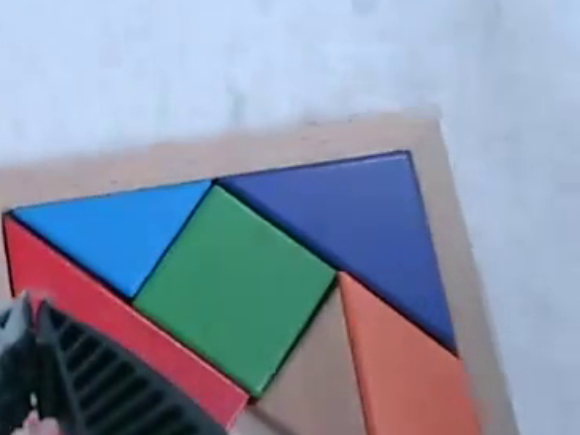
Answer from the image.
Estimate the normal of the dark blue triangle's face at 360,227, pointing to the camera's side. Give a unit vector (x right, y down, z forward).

[0.36, -0.21, -0.91]

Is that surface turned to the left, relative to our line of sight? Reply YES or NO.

NO

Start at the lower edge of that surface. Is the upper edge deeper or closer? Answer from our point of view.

Deeper

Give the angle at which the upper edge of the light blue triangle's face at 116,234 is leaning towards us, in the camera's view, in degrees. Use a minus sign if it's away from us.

-10

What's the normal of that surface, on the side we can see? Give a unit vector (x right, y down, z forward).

[0.35, -0.19, -0.92]

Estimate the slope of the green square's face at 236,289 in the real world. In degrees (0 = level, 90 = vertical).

1°

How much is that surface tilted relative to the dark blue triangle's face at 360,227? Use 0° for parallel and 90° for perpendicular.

2°

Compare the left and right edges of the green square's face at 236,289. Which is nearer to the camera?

The left edge

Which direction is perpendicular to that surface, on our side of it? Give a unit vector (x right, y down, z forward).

[0.35, -0.16, -0.92]

